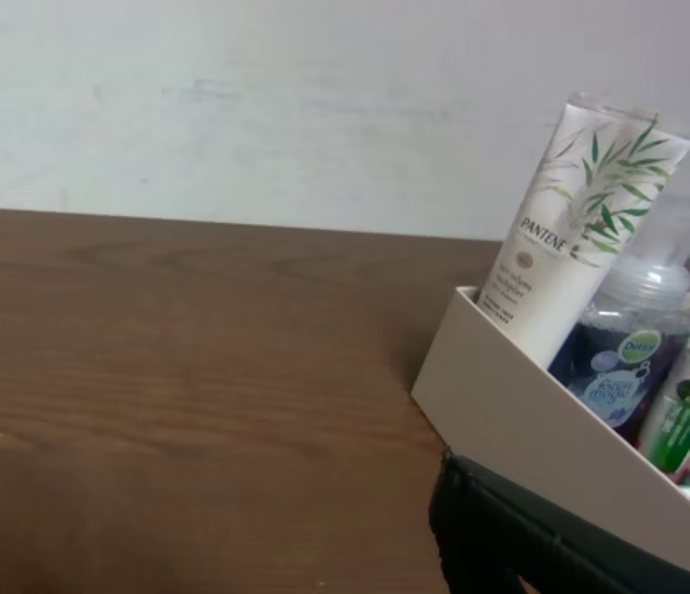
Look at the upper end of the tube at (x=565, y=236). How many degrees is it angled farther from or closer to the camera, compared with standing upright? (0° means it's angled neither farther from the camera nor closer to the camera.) 6° farther
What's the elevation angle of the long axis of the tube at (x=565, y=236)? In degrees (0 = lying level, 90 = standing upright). 84°
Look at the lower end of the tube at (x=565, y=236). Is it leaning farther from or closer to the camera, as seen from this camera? farther
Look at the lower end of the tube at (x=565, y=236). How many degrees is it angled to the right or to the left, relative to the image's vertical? 28° left
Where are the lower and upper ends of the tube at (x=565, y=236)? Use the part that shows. (x=505, y=352) and (x=636, y=102)
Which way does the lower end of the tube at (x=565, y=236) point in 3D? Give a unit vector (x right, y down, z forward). (-0.29, 0.88, 0.37)
